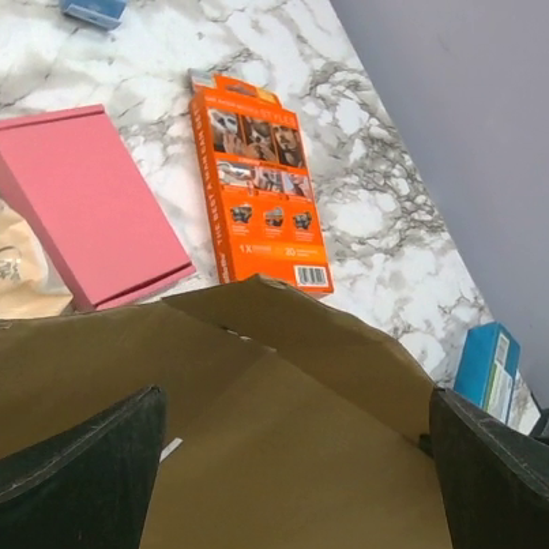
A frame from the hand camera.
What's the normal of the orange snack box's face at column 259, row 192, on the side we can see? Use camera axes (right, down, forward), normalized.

[0.57, -0.33, -0.75]

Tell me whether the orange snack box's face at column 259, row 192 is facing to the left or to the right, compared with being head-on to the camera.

right

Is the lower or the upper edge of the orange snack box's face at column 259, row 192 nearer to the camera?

lower

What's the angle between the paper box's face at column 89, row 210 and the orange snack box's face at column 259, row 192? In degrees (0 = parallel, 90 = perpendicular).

1 deg

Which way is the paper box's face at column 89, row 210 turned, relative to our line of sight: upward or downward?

up

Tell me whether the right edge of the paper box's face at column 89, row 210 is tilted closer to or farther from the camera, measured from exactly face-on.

farther

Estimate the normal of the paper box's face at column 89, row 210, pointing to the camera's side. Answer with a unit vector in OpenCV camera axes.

[0.58, -0.33, -0.74]

